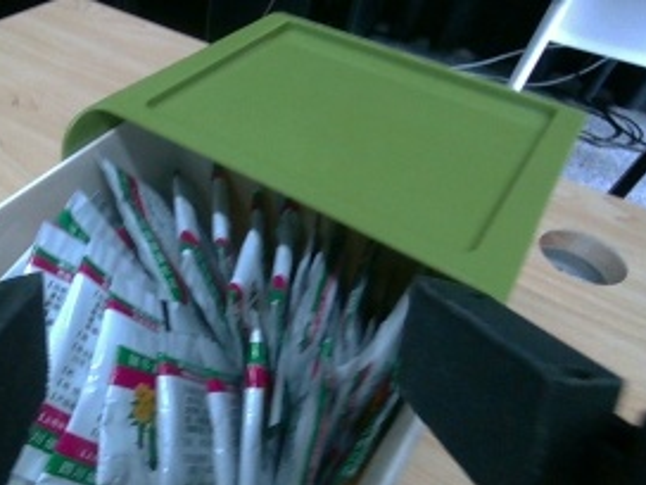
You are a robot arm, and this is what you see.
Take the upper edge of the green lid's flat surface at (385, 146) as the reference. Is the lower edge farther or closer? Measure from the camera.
closer
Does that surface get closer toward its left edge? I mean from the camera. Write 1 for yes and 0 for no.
1
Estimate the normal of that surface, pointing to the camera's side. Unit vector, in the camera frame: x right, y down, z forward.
[0.22, -0.75, -0.63]
